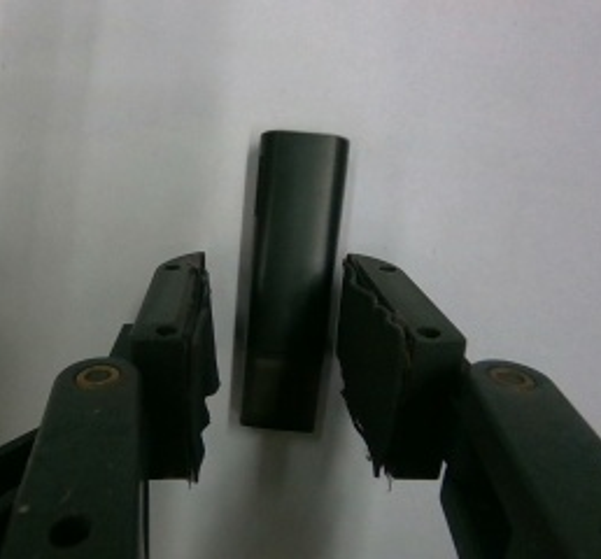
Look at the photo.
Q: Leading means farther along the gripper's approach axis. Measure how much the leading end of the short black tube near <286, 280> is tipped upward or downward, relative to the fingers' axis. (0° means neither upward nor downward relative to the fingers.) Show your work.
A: Ends: upper <303, 132>; lower <269, 428>
Axis, lower to upper (right, down, forward): x=0.11, y=-0.99, z=-0.01
Fingers: x=-0.13, y=-0.30, z=0.94
Result: upward by 74°
